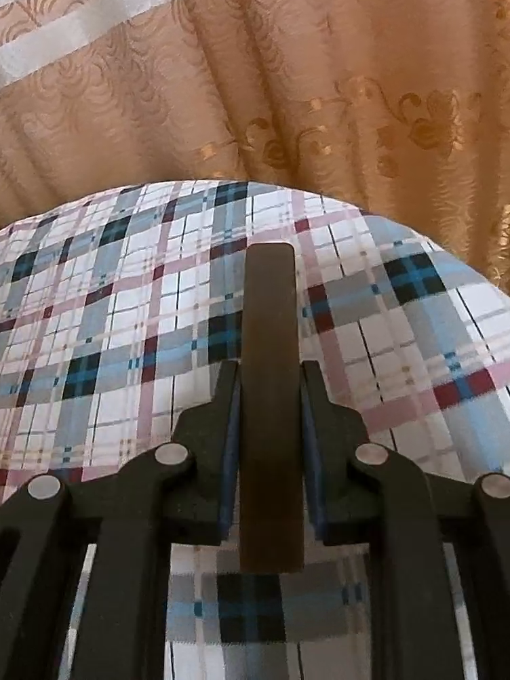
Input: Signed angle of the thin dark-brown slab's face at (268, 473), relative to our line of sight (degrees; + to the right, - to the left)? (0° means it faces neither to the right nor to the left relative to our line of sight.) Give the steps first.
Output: Normal (right, down, forward): (-0.02, -0.31, -0.95)
Result: 0
